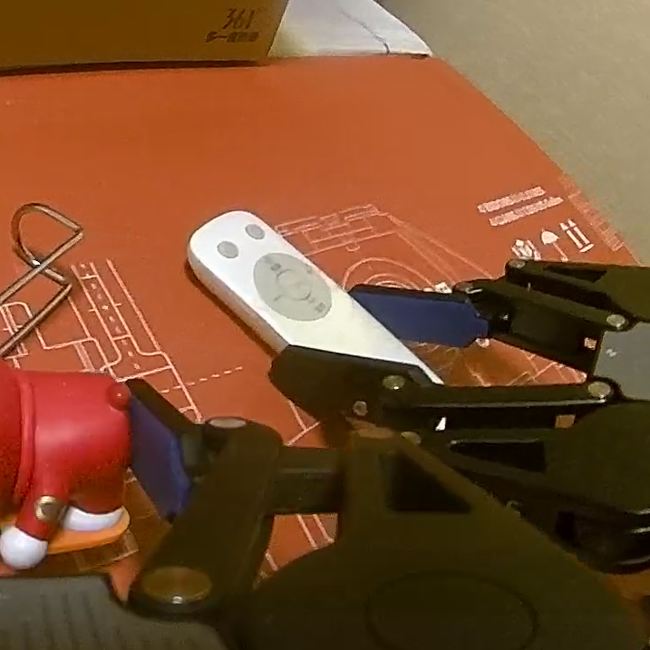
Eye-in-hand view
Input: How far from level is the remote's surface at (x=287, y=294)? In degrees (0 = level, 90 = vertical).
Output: 11°
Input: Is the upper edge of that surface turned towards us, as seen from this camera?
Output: no
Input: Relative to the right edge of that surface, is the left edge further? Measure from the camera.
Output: no
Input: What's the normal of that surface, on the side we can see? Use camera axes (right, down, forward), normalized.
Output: (0.31, -0.58, -0.75)
